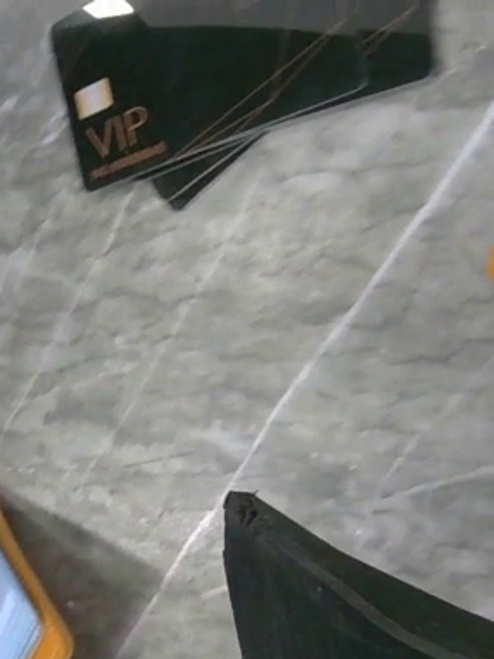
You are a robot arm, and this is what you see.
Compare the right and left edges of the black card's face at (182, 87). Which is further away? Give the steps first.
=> Normal (right, down, forward): x=-0.31, y=0.01, z=-0.95
Result: left
